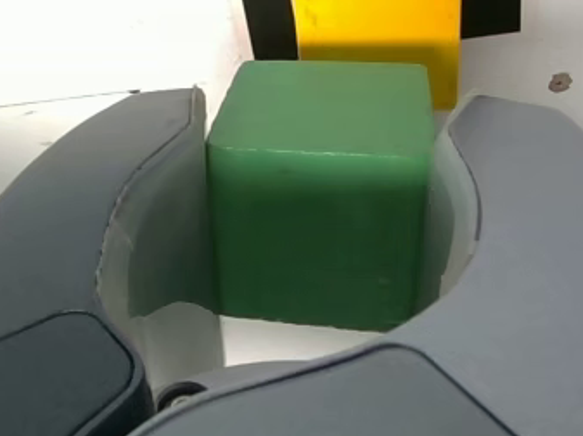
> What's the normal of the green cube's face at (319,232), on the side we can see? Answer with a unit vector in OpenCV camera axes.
(-0.11, 0.53, -0.84)
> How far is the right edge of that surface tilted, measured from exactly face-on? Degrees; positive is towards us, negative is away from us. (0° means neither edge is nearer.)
6
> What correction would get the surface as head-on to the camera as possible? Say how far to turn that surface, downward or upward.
turn it up by 33 degrees
